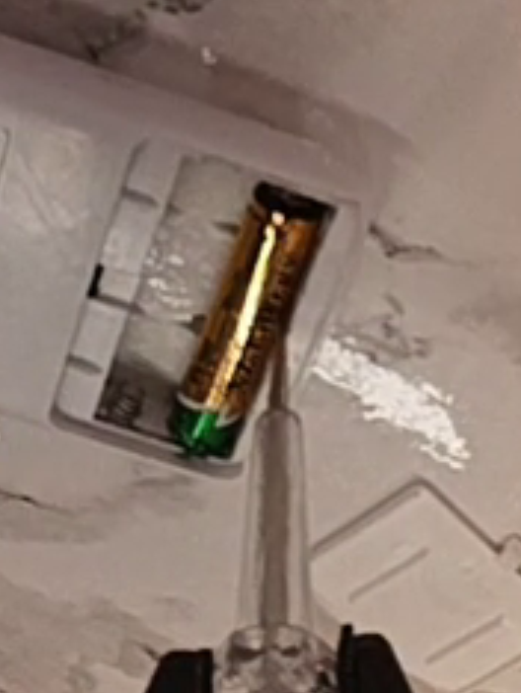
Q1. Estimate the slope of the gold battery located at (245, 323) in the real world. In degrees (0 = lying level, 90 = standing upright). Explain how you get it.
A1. Ends: upper (298, 193); lower (193, 453)
Axis, lower to upper (right, down, forward): x=0.34, y=-0.81, z=-0.48
Up: x=-0.05, y=0.48, z=-0.87
Result: 1°.

